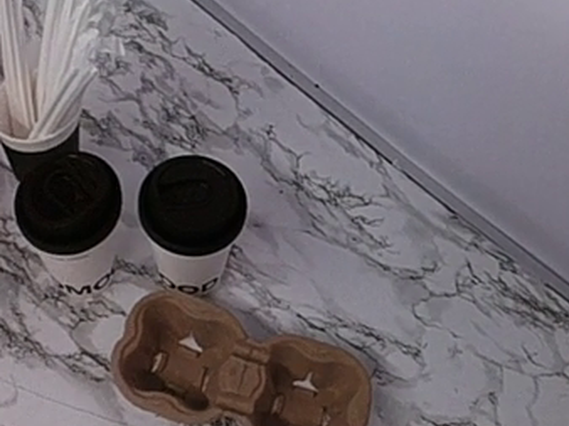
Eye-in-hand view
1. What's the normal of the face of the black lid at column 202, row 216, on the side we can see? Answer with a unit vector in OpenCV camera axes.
x=0.15, y=-0.54, z=-0.83
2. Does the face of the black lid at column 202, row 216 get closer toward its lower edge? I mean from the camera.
yes
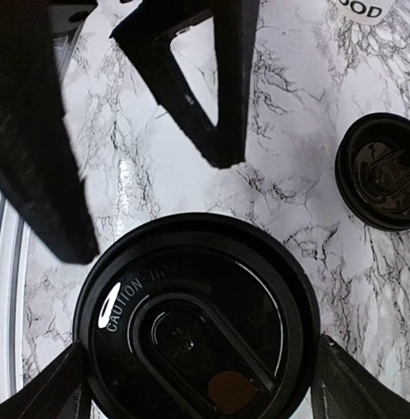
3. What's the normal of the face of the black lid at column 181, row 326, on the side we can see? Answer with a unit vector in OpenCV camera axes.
x=-0.03, y=-0.34, z=-0.94
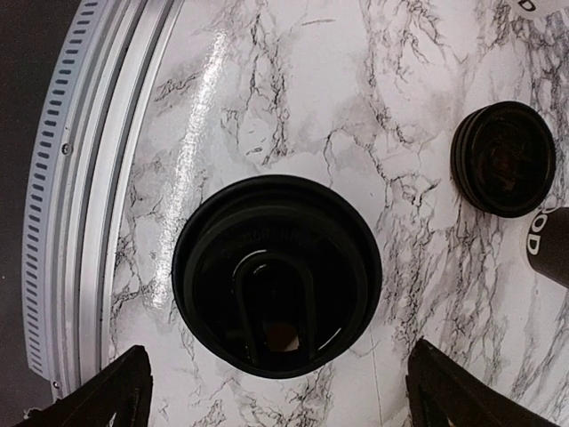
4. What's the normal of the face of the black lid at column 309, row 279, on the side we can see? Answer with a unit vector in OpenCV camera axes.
x=-0.02, y=0.13, z=-0.99
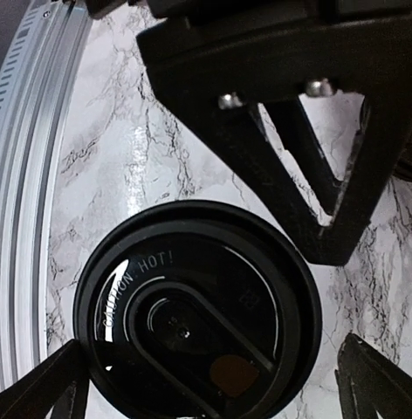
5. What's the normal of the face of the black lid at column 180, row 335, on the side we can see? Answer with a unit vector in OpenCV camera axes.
x=-0.08, y=-0.21, z=-0.97
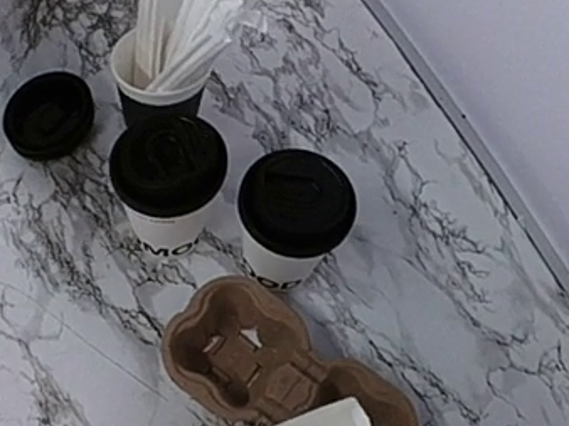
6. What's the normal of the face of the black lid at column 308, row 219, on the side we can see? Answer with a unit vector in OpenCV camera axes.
x=0.17, y=-0.48, z=-0.86
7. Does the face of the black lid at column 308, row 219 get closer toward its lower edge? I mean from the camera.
yes
